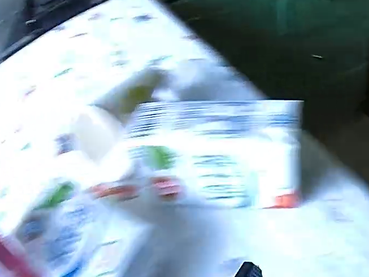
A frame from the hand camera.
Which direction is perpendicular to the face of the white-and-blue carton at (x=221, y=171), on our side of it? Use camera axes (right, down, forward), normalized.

[-0.29, 0.72, -0.64]

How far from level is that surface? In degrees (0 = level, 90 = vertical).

89 degrees

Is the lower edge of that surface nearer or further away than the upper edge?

further away

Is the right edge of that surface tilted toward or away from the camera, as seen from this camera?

toward

